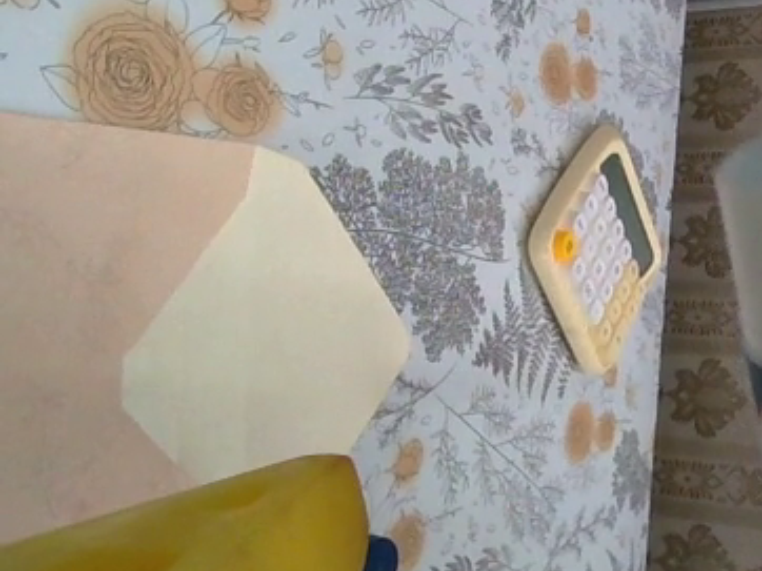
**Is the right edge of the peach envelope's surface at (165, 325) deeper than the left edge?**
yes

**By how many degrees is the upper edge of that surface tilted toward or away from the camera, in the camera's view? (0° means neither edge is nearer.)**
5 degrees toward

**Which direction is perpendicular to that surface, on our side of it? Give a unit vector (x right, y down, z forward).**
(0.76, 0.04, -0.65)

